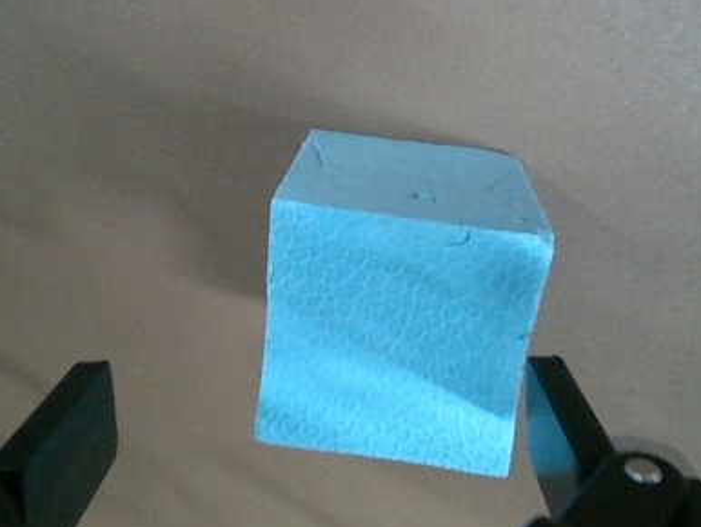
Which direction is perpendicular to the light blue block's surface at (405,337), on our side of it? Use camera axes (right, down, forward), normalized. [-0.06, 0.41, -0.91]
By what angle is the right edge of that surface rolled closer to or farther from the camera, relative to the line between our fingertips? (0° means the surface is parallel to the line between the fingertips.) 3 degrees closer to the camera.
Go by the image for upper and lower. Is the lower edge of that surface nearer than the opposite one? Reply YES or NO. NO
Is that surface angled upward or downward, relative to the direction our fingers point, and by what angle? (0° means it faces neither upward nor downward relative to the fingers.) 6 degrees downward.
